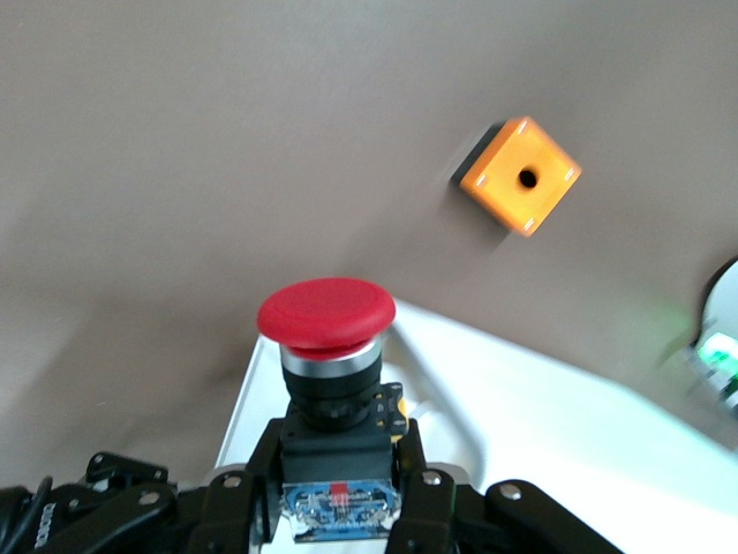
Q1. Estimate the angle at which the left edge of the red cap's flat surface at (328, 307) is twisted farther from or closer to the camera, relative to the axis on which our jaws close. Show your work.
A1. Normal (right, down, forward): x=-0.02, y=-0.91, z=-0.41
Line between the fingertips: x=1.00, y=-0.01, z=0.00
Result: 0°.

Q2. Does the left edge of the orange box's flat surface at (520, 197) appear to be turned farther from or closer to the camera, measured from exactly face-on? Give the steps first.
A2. Normal (right, down, forward): x=0.19, y=0.26, z=-0.95
Result: Closer.

